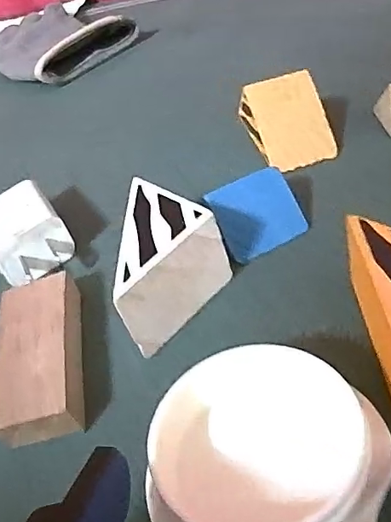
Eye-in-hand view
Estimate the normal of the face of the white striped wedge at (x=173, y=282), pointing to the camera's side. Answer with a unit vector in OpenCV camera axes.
[0.68, 0.37, -0.64]

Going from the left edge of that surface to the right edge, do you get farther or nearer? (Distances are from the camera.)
farther

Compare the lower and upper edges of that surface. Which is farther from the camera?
the lower edge

